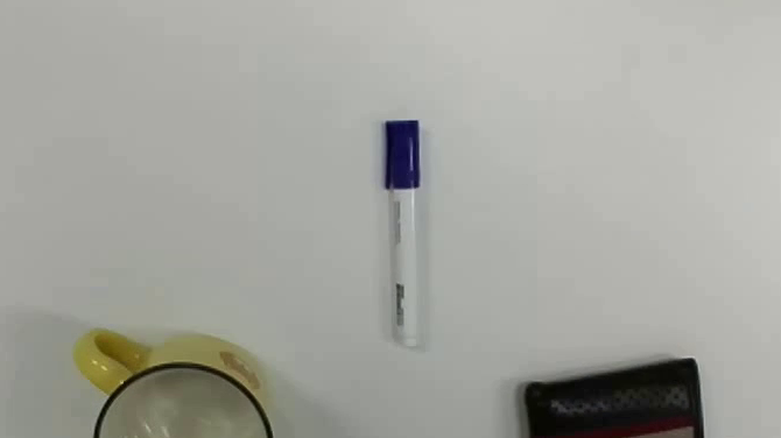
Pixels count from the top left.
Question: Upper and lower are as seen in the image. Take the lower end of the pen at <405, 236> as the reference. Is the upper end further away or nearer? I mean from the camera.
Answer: nearer

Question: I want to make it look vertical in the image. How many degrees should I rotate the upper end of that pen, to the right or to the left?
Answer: turn it 2 deg right

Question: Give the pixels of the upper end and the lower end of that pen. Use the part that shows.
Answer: <401, 120> and <408, 346>

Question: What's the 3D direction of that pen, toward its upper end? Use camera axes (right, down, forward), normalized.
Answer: [-0.04, -0.99, -0.16]

